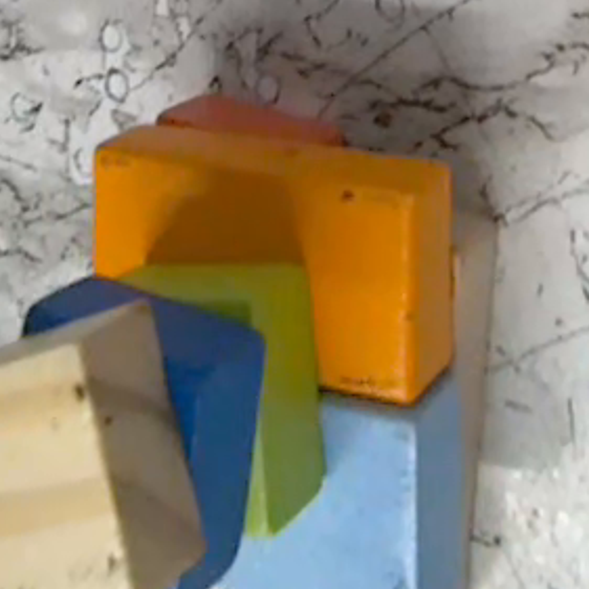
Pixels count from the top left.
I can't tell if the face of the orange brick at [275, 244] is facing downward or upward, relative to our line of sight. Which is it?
Down.
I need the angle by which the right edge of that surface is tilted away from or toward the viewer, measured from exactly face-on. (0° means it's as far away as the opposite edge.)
33 degrees toward.
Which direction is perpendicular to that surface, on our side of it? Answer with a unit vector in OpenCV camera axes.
[-0.52, 0.29, -0.81]
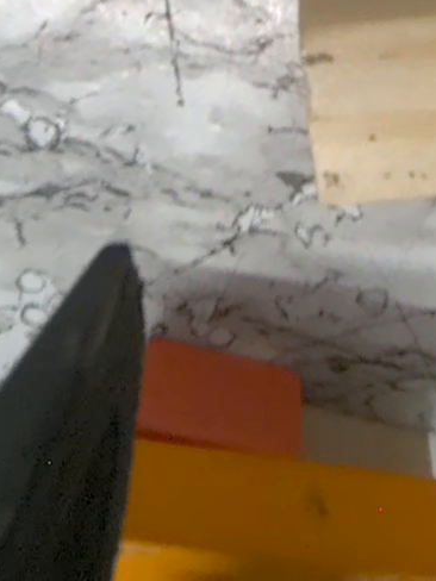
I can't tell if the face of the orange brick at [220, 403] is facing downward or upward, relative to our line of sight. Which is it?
Up.
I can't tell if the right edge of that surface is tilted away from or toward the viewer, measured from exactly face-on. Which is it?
Away.
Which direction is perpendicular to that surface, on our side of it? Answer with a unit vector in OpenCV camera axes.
[0.26, -0.58, -0.77]
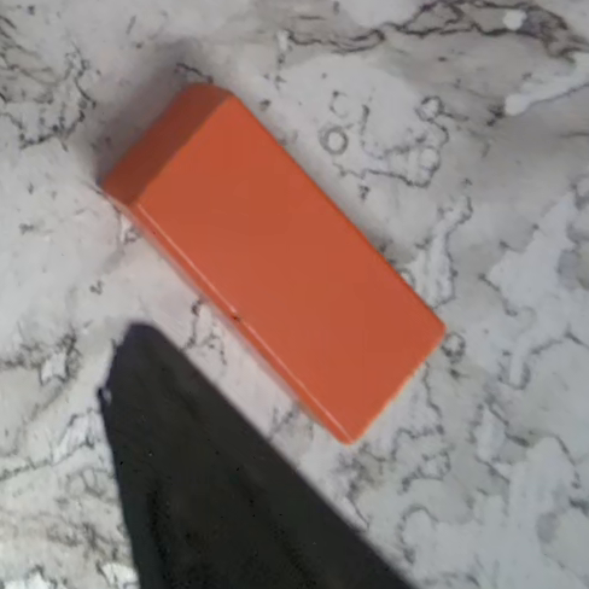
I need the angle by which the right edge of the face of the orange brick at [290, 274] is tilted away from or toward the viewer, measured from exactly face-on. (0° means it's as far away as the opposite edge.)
33 degrees away.
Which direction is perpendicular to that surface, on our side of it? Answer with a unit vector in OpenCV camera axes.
[0.53, 0.29, -0.80]
